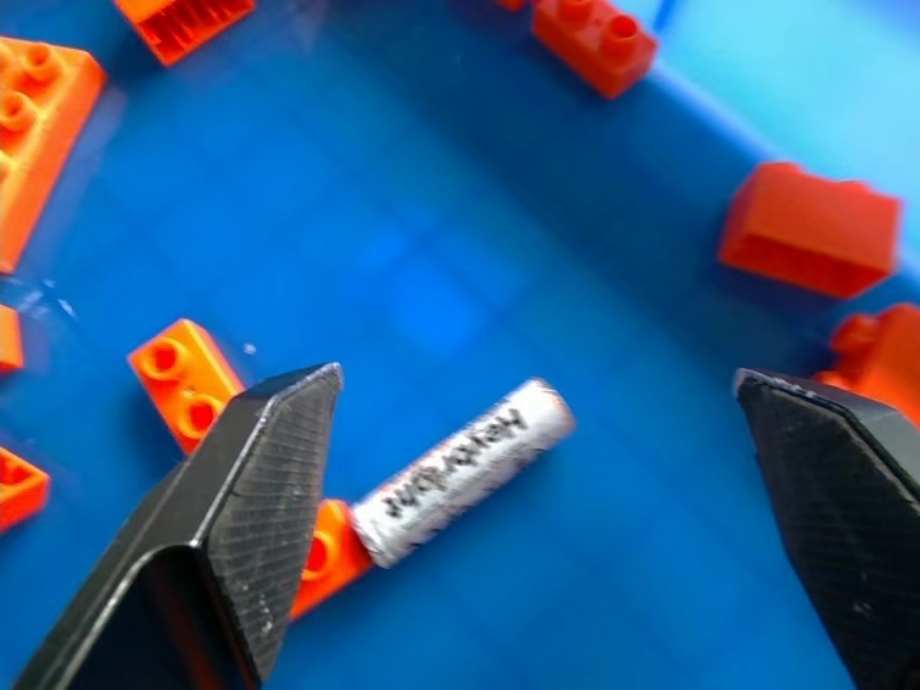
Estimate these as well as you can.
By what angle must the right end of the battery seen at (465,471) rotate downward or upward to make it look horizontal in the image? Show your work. Ends: right (562,399); left (364,545)
Result: turn it down by 36°
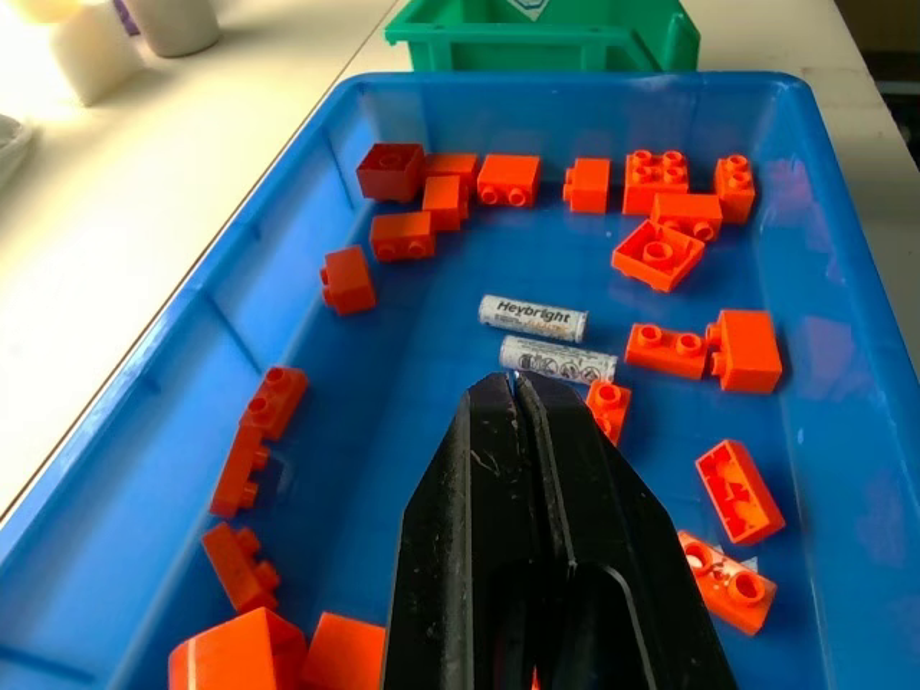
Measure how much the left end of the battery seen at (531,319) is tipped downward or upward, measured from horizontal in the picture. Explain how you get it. Ends: left (479,308); right (585,329)
Result: up by 11°
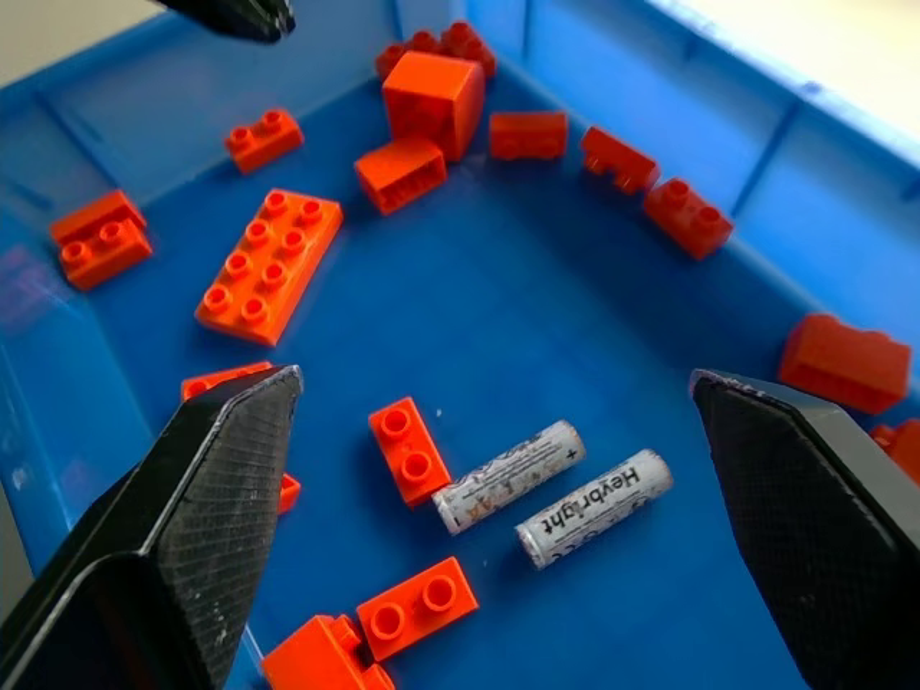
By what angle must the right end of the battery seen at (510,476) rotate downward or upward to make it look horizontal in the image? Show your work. Ends: right (578,435); left (441,517)
Result: turn it down by 31°
